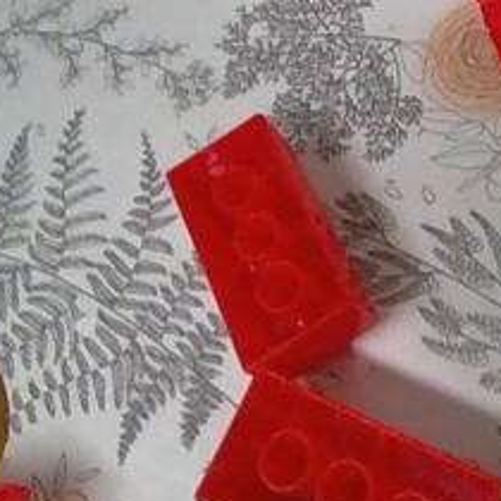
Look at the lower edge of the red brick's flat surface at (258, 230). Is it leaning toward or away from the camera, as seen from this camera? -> toward
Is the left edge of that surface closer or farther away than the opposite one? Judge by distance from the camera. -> farther away
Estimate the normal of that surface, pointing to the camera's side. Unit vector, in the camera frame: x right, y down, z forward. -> (-0.36, -0.30, -0.88)
